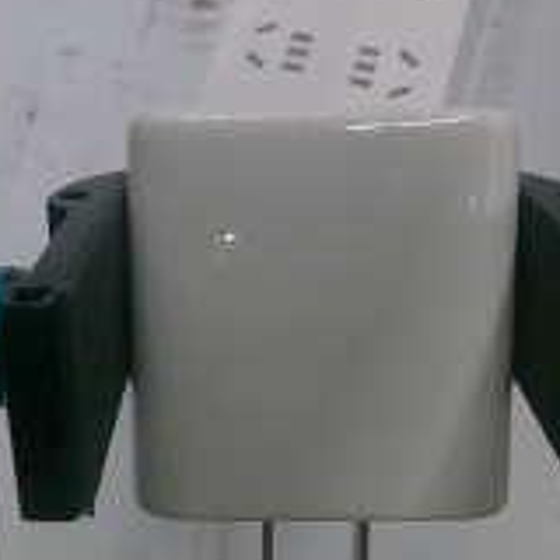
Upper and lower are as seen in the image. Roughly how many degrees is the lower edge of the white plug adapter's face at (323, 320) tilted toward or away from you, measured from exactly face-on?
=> 14 degrees away
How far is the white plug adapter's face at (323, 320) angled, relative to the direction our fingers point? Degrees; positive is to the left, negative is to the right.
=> 3
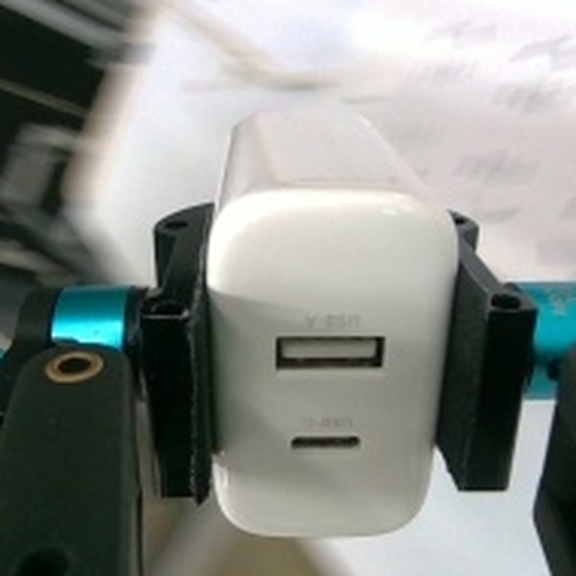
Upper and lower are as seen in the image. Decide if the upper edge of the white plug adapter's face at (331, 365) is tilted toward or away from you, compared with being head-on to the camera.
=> toward
